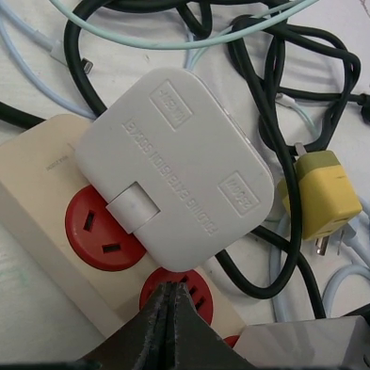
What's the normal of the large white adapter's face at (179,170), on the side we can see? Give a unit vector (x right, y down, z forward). [-0.19, 0.15, -0.97]
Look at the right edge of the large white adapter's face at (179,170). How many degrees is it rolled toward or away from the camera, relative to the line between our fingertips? 10° toward
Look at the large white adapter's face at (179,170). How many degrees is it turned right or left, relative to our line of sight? 12° left
